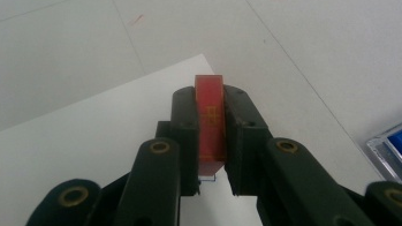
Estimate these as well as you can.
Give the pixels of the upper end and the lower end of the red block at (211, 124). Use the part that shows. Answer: (208, 75) and (213, 175)
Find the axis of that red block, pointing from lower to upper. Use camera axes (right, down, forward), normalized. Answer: x=-0.02, y=-0.92, z=0.38
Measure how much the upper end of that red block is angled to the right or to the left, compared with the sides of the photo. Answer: 3 degrees to the left
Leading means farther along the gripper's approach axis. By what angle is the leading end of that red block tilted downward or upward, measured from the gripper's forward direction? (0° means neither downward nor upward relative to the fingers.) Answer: 45 degrees upward
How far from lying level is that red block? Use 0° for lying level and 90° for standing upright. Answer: 1 degree
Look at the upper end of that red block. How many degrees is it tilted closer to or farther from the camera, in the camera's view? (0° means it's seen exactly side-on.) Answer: 21 degrees farther from the camera
